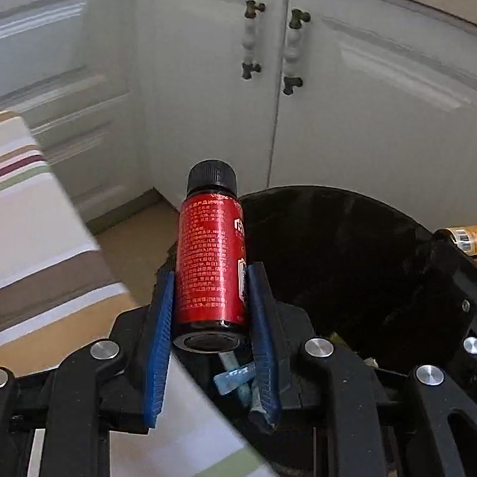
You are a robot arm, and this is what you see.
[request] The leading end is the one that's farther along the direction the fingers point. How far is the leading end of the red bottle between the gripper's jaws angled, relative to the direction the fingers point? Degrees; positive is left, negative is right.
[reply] -1
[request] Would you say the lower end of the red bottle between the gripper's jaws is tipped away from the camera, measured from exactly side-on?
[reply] no
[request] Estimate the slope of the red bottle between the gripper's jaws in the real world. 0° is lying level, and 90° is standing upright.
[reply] 8°
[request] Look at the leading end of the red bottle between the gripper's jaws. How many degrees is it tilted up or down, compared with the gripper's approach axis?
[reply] up by 33°
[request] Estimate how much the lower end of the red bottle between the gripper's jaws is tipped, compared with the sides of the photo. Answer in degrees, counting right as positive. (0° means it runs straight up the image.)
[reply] -1
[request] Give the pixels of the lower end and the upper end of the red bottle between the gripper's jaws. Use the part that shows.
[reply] (208, 353) and (212, 160)
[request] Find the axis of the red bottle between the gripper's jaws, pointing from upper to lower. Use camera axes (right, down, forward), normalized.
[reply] [0.03, 0.83, -0.55]
